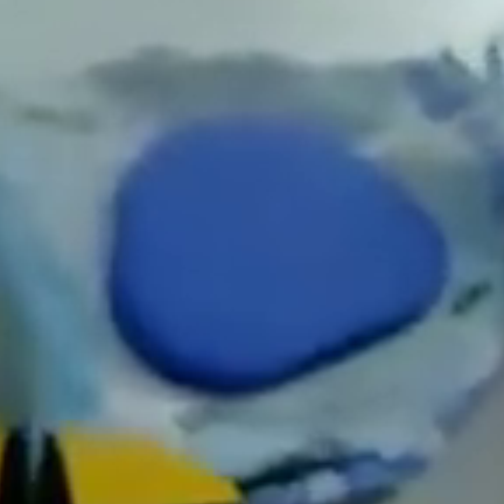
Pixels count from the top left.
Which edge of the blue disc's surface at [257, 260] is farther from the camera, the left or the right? The right edge
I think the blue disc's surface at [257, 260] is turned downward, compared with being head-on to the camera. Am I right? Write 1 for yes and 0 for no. 0
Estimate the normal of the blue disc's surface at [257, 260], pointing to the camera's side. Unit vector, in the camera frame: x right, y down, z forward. [0.51, -0.50, -0.69]
